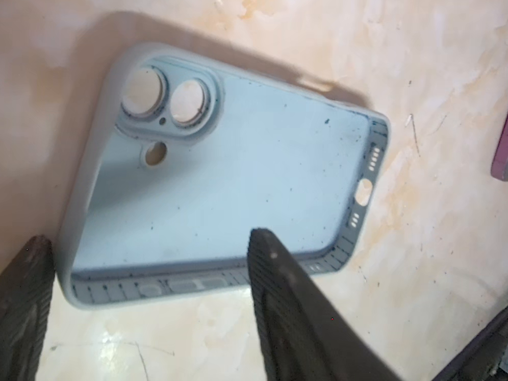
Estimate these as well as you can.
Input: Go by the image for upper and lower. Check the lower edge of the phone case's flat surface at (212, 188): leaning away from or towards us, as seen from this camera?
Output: away
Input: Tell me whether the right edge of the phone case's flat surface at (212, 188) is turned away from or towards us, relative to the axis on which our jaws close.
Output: away
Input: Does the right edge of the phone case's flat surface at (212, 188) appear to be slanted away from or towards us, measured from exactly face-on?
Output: away
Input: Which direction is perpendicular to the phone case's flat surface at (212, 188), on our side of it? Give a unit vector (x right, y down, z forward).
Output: (0.68, 0.43, -0.60)
